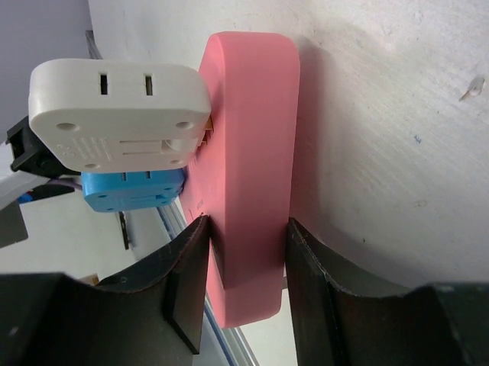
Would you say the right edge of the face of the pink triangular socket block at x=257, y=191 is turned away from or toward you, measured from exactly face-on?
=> away from me
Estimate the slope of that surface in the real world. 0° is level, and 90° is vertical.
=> 73 deg
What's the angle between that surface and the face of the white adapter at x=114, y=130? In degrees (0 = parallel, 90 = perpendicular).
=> 51 deg
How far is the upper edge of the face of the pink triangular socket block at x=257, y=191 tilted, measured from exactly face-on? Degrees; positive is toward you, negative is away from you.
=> 23
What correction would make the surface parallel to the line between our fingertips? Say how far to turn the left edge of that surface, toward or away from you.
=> turn it 16 deg away from me
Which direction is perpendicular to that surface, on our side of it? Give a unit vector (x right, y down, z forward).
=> (0.26, 0.35, -0.90)
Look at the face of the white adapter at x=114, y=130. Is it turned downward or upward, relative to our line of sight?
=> downward
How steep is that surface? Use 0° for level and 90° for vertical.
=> 77 deg
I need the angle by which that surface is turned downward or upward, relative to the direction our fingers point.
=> 24 deg downward
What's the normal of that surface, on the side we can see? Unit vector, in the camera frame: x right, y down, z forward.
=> (0.16, 0.94, -0.29)
